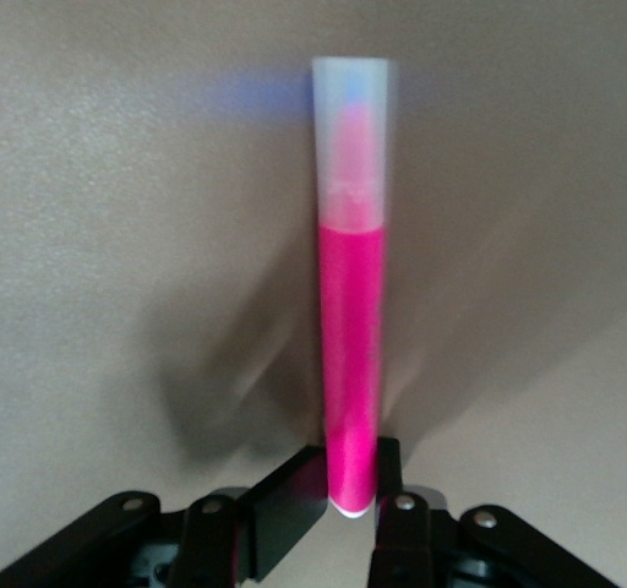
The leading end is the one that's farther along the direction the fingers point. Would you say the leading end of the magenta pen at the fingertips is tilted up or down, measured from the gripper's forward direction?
down
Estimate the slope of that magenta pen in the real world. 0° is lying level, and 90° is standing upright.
3°
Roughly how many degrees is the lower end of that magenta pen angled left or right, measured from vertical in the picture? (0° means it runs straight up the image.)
left by 1°
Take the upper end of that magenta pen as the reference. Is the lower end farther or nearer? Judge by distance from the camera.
farther
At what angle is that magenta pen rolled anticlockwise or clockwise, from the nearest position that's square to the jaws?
clockwise by 3°
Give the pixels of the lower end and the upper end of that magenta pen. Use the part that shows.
(x=347, y=517) and (x=356, y=58)
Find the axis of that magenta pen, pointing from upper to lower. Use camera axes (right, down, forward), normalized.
(0.01, 0.92, 0.39)
